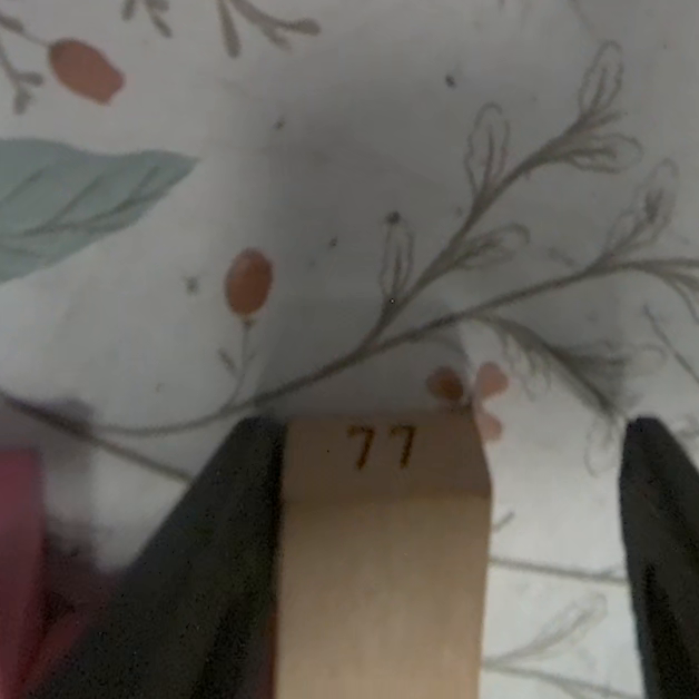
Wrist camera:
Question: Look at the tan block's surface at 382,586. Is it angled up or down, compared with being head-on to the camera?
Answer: down

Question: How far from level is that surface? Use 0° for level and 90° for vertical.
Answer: 0°

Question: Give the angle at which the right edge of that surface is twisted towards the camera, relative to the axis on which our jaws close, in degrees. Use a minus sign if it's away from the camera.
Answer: -7

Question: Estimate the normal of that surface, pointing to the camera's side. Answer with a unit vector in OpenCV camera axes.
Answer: (0.02, 0.52, -0.85)

